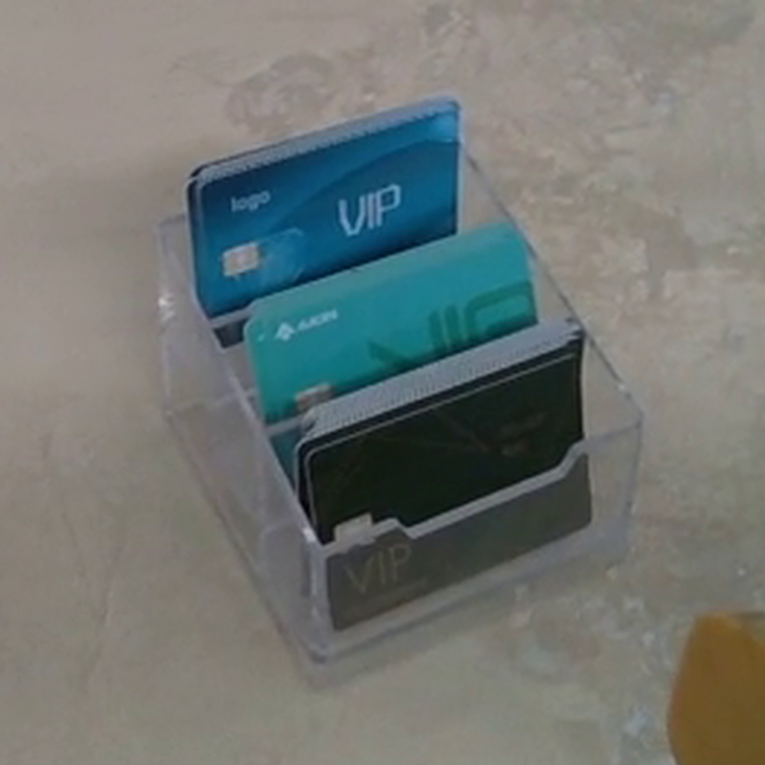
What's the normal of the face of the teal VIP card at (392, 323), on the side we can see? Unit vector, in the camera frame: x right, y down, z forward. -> x=0.51, y=0.10, z=-0.86
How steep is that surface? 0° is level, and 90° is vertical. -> 43°
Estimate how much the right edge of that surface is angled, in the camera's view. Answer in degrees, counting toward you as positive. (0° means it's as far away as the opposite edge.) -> -31
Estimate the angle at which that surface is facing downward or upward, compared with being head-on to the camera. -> 3° down
